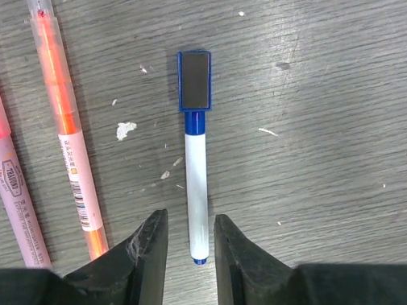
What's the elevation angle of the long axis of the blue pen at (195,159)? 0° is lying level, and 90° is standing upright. 4°
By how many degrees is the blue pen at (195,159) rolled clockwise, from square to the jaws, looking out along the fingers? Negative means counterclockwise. -3
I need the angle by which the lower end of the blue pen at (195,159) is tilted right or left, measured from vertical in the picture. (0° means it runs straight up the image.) Right by 2°
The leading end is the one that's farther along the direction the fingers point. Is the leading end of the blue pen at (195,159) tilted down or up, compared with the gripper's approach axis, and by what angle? Up by 69°
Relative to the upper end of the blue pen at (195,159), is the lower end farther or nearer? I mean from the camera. Farther
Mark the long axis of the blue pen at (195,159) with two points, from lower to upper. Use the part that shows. (199,264) and (191,51)
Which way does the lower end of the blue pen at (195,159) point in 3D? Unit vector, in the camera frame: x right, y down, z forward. x=0.02, y=0.91, z=0.42
